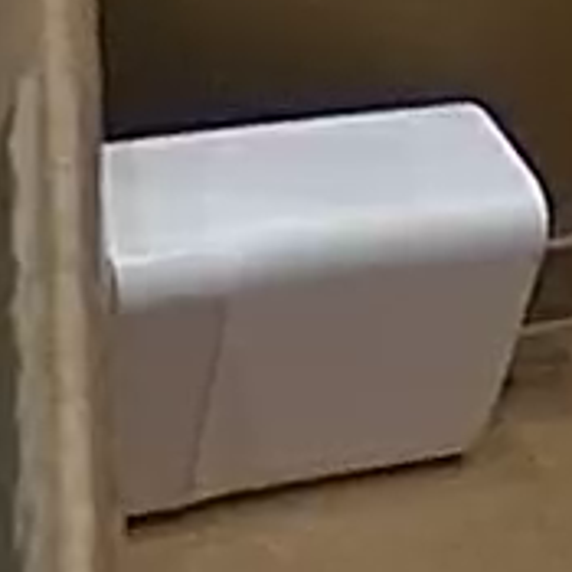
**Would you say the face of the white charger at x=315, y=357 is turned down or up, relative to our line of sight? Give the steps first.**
Normal (right, down, forward): x=0.38, y=0.62, z=-0.68
Result: Down.

